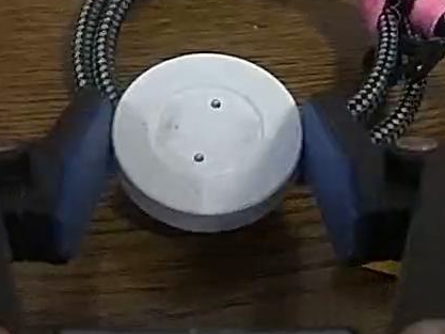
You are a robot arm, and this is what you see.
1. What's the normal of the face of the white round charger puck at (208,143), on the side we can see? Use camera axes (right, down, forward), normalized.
(-0.03, -0.48, -0.88)
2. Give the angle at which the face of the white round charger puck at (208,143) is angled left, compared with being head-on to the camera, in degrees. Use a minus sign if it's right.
3
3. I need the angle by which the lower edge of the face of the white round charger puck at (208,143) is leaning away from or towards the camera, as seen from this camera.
30 degrees towards the camera
